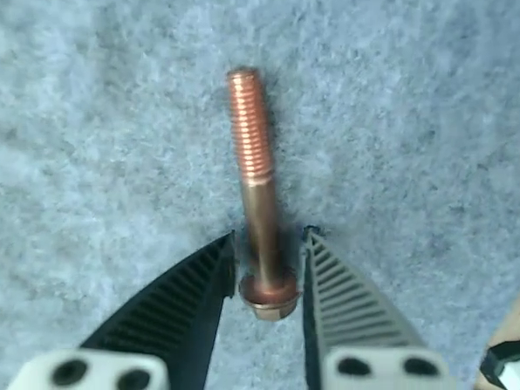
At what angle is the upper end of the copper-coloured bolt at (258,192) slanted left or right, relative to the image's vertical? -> Left by 6 degrees.
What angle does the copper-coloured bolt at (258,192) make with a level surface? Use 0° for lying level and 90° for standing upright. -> 4 degrees.
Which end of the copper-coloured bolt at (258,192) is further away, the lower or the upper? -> Lower.
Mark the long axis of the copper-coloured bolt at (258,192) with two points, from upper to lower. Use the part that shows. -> (245,67) and (272,320)
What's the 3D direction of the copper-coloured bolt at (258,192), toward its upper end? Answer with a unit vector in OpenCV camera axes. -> x=-0.10, y=-0.90, z=-0.43
